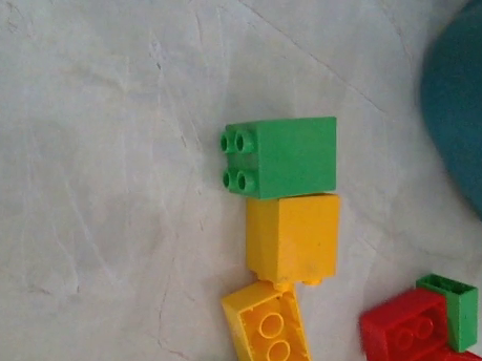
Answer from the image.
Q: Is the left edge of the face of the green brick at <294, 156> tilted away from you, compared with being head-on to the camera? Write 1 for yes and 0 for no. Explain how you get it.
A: Normal (right, down, forward): (0.43, 0.05, -0.90)
Result: 0
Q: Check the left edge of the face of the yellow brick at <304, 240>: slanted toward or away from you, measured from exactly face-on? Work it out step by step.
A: Normal (right, down, forward): (0.42, 0.06, -0.91)
Result: toward
